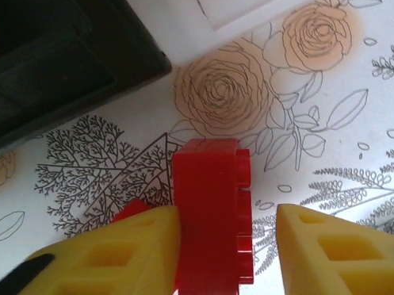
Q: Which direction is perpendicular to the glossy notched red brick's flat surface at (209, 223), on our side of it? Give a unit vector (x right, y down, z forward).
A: (-0.13, 0.16, -0.98)
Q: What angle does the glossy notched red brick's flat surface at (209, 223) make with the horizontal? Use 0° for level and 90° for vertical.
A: 2 degrees
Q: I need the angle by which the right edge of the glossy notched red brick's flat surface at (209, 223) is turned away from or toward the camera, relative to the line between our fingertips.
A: 2 degrees toward the camera
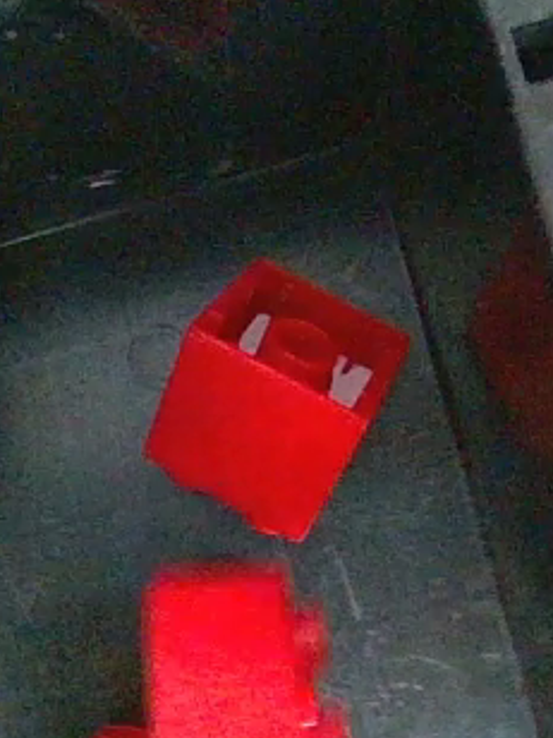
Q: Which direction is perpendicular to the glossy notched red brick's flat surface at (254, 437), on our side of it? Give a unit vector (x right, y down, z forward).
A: (-0.35, 0.33, -0.87)
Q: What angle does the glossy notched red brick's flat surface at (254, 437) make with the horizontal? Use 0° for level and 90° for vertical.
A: 34 degrees
